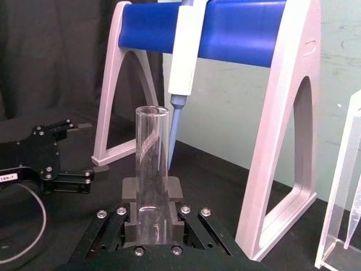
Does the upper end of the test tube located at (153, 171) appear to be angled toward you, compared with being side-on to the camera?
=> yep
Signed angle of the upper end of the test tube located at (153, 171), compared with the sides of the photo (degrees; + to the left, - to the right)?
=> 1
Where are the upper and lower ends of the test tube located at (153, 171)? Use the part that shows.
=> (151, 106) and (154, 244)
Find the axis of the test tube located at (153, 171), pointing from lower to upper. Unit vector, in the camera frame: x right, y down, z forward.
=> (0.00, -0.96, -0.27)
